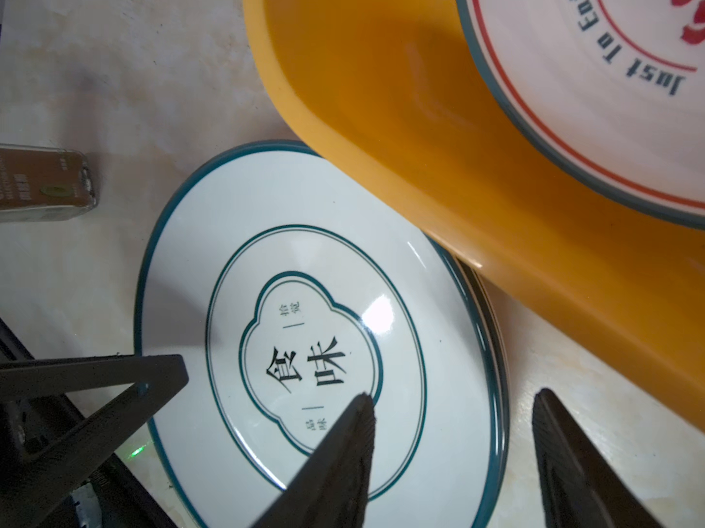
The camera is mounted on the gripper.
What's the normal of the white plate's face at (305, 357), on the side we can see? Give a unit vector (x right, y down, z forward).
x=-0.58, y=0.16, z=-0.80
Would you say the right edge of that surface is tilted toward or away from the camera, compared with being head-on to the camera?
Toward the camera.
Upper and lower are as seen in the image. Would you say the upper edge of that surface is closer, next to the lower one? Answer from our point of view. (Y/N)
Y
